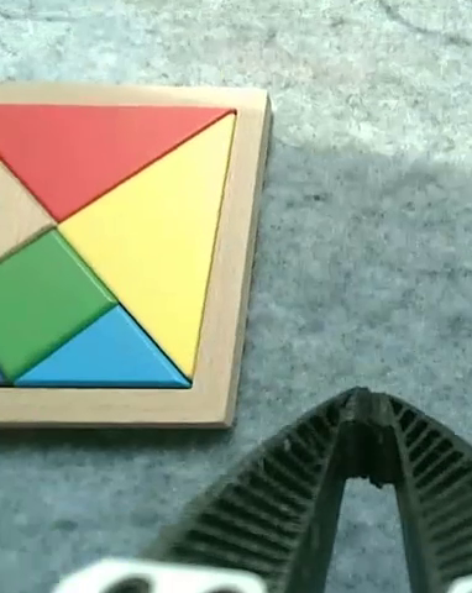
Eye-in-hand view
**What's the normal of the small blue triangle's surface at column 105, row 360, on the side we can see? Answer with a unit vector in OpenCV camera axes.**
x=-0.23, y=-0.39, z=-0.89

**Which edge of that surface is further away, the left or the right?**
Left

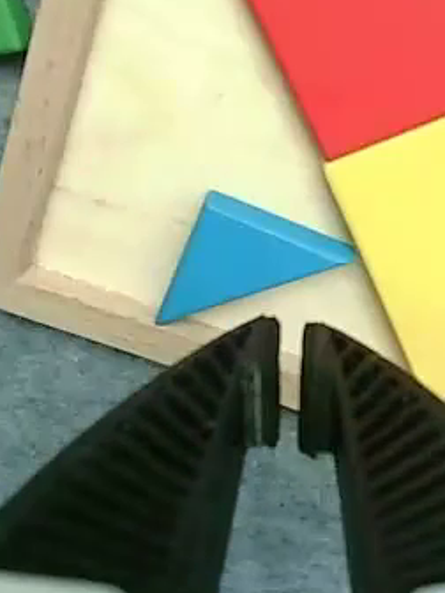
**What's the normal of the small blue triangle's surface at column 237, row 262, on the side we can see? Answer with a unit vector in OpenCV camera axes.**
x=-0.16, y=0.51, z=-0.85

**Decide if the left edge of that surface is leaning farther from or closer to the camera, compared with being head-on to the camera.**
Farther

